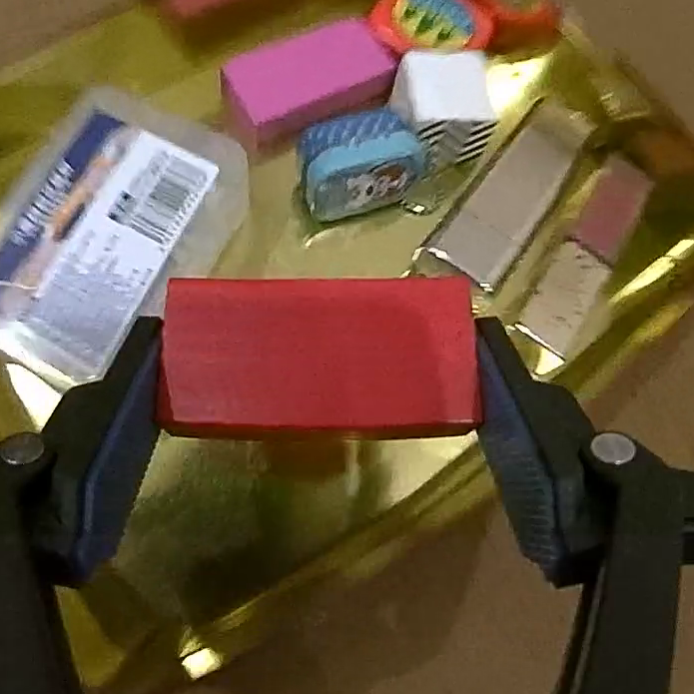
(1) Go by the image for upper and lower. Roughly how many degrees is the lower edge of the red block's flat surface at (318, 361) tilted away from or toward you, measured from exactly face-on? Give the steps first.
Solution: Normal (right, down, forward): (0.04, -0.15, -0.99)
Result: 7° toward.
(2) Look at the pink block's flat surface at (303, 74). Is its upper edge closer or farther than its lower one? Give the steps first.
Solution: Normal (right, down, forward): (0.14, -0.20, -0.97)
Result: Farther.
